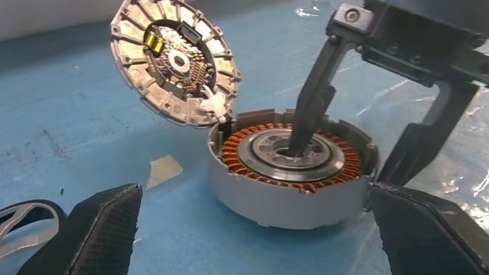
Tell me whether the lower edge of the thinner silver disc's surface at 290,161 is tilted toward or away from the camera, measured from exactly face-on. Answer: Toward
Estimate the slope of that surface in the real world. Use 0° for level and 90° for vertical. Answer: 3 degrees
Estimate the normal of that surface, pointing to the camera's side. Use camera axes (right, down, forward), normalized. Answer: (0.03, -0.83, -0.56)
